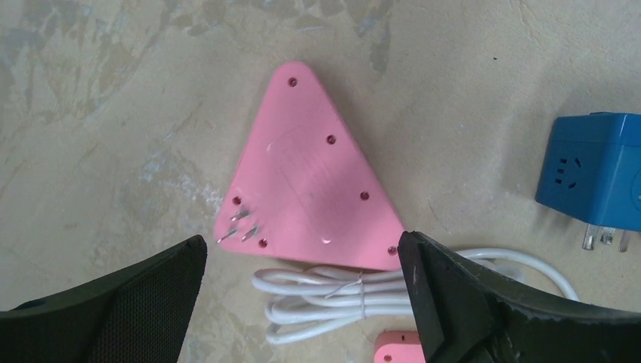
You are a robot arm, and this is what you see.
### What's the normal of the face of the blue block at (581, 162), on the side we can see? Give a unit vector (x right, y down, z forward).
(-0.99, -0.11, 0.11)

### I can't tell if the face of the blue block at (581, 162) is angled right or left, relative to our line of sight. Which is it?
left

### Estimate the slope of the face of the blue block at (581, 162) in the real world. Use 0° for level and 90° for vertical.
89°

